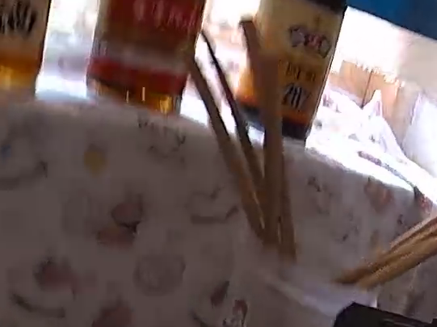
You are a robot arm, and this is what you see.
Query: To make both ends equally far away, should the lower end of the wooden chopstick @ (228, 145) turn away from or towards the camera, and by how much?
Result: Turn it towards the camera by 28°.
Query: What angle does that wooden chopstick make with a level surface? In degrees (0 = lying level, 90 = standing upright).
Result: 49°.
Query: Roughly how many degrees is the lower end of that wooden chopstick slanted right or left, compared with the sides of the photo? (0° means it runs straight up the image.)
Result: Right by 23°.
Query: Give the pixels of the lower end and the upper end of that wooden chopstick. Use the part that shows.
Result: (263, 238) and (186, 56)
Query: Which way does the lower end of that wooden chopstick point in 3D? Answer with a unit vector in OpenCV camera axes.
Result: x=0.34, y=0.82, z=0.47
